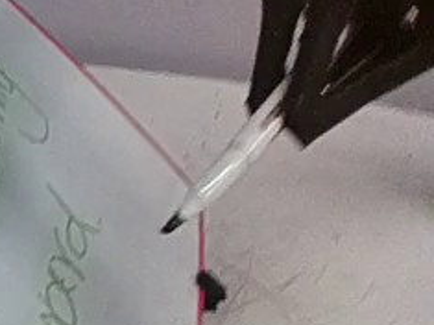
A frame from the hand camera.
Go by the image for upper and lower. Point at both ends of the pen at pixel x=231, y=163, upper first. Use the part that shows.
x=294, y=87 and x=164, y=235
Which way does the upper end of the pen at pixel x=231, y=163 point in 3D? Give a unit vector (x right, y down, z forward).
[0.63, -0.66, 0.40]
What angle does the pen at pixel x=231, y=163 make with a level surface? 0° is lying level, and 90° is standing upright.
18°.
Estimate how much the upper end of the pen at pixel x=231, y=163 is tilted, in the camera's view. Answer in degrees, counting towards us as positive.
-25
